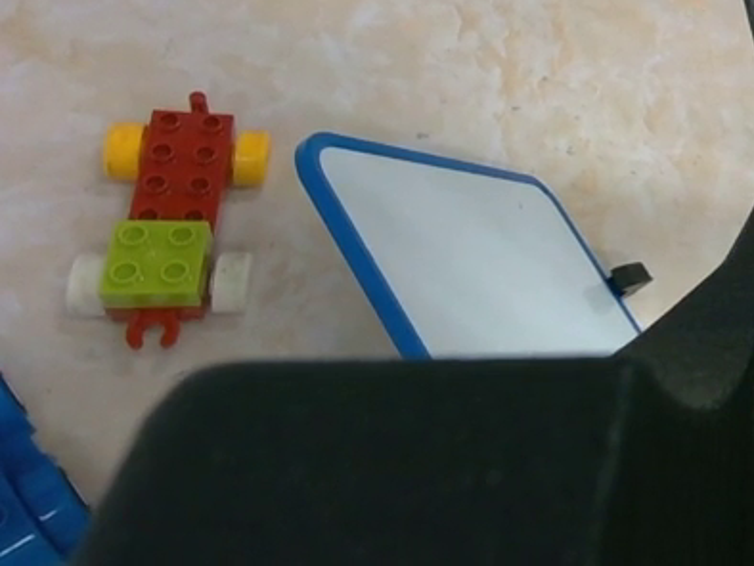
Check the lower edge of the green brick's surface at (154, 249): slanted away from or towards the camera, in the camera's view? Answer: towards
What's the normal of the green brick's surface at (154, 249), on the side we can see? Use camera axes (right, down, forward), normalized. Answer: [0.07, -0.31, -0.95]
